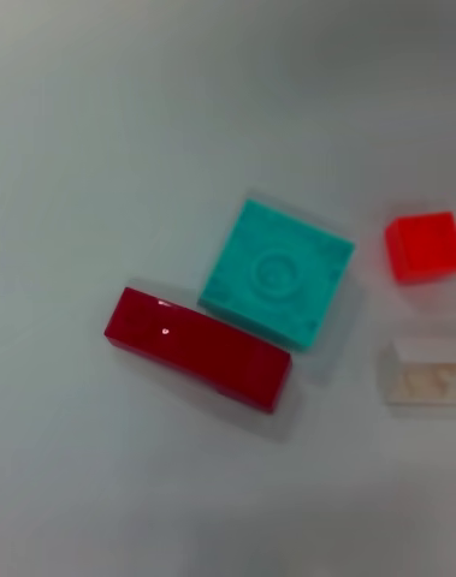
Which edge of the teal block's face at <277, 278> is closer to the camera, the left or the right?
left
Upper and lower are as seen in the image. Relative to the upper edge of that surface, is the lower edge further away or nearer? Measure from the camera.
nearer
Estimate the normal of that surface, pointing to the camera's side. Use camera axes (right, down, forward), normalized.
(0.20, -0.25, -0.95)
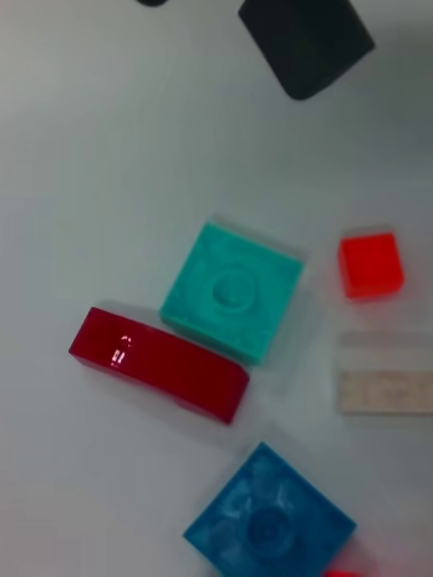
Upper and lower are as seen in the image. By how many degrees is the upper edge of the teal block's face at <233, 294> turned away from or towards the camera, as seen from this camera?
19 degrees away
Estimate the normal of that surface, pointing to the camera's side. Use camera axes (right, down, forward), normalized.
(0.04, -0.34, -0.94)
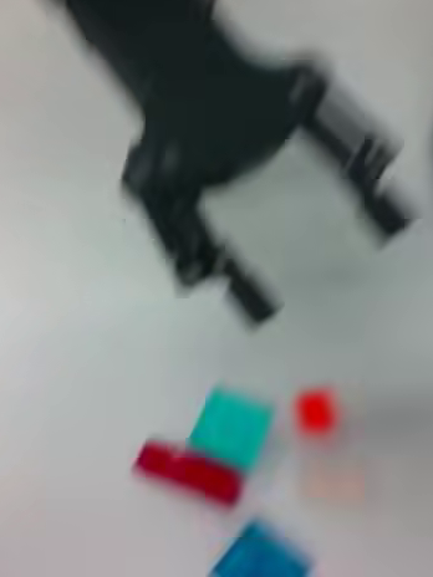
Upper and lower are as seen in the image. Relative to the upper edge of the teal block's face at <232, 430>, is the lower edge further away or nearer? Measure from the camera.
nearer
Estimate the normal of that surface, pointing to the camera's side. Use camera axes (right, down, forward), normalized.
(0.01, -0.55, -0.84)
